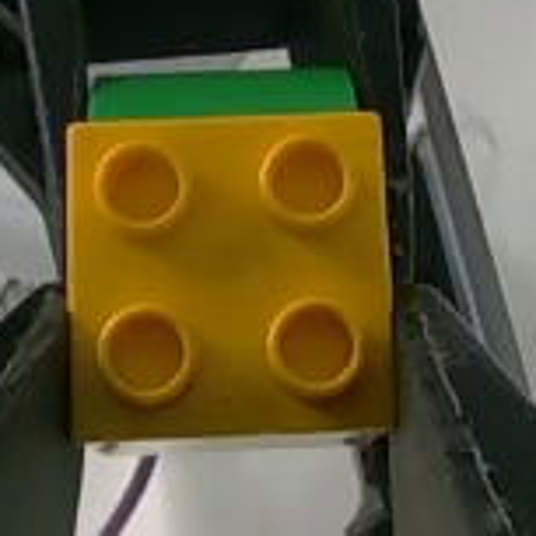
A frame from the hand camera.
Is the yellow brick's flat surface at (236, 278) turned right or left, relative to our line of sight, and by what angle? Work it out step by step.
Normal (right, down, forward): x=0.03, y=-0.11, z=-0.99
Result: 1° right.
